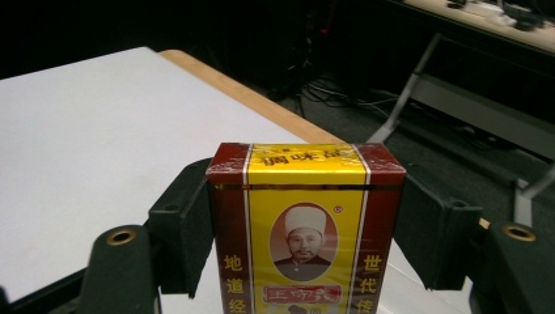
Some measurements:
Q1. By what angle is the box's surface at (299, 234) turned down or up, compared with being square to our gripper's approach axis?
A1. down by 4°

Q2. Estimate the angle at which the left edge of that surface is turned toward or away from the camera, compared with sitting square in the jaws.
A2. 0°

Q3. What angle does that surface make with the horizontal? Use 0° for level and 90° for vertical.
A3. 68°

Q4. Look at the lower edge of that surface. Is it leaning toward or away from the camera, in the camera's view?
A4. away

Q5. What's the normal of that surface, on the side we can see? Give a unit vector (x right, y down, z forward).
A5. (0.01, 0.37, -0.93)

